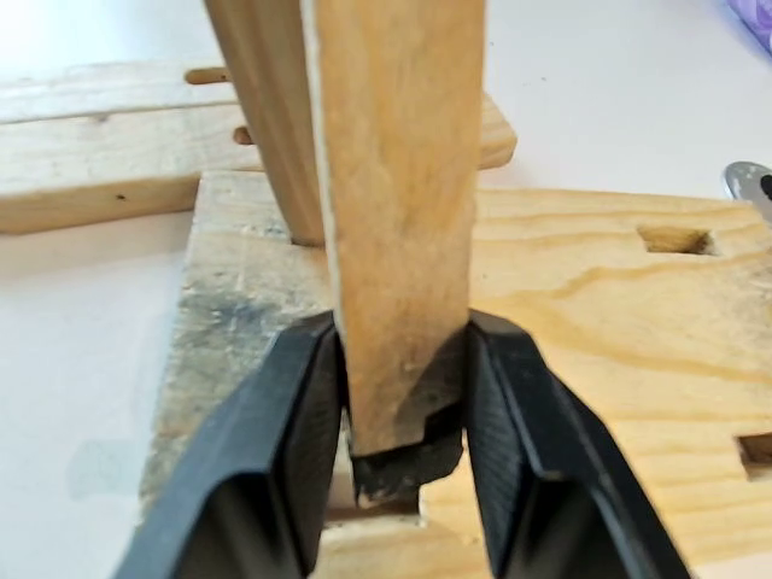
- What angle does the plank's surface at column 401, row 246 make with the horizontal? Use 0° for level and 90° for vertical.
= 43°.
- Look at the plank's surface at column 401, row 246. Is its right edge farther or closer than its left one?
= Farther.
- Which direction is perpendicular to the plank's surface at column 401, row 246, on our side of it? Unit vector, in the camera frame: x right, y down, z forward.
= x=0.20, y=0.24, z=-0.95
